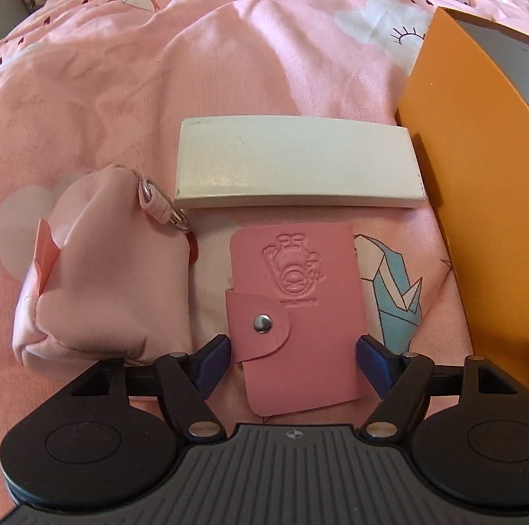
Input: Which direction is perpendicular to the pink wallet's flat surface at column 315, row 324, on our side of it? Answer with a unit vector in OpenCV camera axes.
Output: [0.07, -0.23, -0.97]
